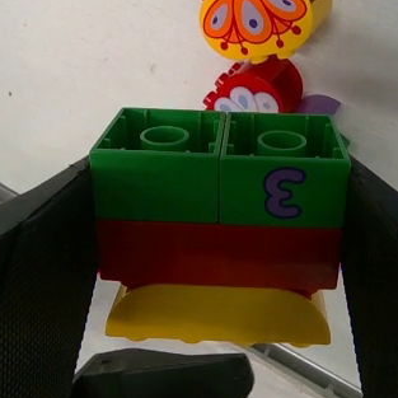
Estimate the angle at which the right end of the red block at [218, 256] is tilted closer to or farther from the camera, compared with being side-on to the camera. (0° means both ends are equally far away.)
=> 5° closer
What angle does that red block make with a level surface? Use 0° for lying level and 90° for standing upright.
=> 24°
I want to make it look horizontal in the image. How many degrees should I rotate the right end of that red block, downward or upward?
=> turn it 1° up
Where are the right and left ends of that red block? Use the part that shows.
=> [340, 258] and [94, 253]
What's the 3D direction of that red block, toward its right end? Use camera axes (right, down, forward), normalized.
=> x=0.99, y=0.02, z=-0.12
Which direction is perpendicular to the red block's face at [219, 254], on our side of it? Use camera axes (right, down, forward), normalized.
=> x=-0.12, y=0.51, z=-0.86
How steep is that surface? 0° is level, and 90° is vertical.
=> 25°
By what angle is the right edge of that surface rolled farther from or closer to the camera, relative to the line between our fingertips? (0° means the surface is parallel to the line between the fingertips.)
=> 2° closer
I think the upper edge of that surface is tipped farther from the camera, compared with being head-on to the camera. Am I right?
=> no
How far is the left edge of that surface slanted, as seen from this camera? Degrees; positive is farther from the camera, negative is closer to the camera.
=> 6
